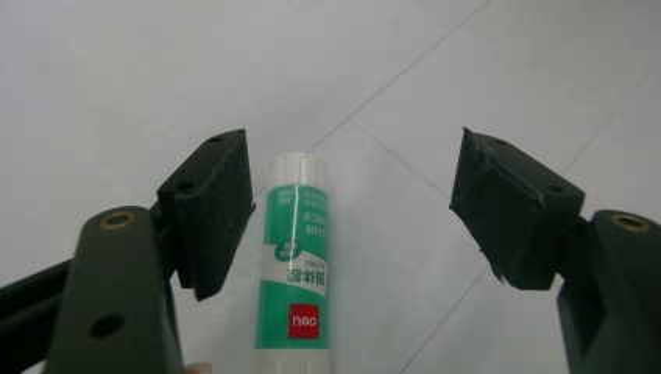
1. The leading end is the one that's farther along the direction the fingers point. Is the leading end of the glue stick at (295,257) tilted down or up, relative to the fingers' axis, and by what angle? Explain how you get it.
Ends: upper (300,153); lower (288,373)
Axis, lower to upper (right, down, forward): x=0.01, y=-0.90, z=0.43
Fingers: x=0.00, y=-0.30, z=0.95
Result: 47° up
